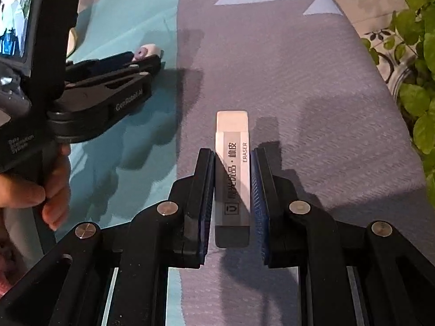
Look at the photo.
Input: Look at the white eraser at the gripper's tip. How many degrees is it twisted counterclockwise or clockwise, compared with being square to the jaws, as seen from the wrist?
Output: CCW by 1°
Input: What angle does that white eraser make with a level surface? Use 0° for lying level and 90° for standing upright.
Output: 11°
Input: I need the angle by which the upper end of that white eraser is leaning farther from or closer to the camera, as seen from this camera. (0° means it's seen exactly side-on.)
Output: Farther by 6°
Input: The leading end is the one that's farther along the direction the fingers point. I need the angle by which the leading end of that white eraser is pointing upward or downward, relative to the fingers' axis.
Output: Up by 49°
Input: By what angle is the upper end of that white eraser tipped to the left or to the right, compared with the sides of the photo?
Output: 0°
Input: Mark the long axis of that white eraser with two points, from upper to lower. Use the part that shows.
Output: (x=232, y=111) and (x=233, y=247)
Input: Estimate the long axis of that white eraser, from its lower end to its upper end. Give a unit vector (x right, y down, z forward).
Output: x=0.01, y=-0.99, z=0.17
